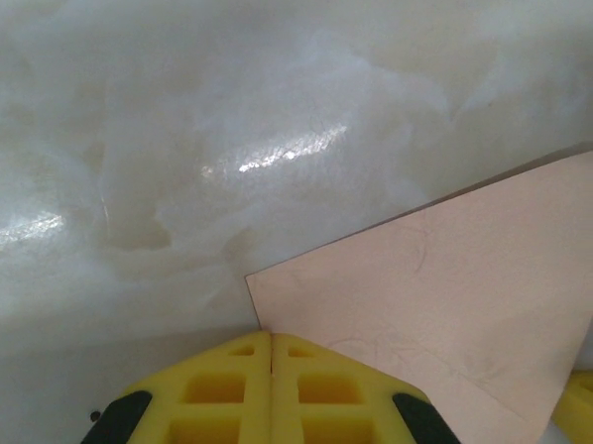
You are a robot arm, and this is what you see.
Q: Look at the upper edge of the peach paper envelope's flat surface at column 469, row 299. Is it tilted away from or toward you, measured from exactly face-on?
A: toward me
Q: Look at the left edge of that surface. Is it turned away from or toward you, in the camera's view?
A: toward me
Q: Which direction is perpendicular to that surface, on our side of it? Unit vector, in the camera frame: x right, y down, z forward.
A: x=0.36, y=0.15, z=-0.92
